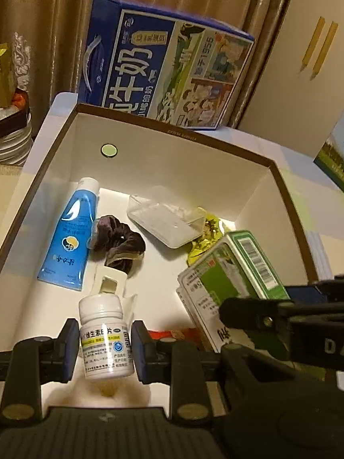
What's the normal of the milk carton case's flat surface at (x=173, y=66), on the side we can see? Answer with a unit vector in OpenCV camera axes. x=0.48, y=0.76, z=-0.44
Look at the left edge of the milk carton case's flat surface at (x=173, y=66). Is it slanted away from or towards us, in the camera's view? towards
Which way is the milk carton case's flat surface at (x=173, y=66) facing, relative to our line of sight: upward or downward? down
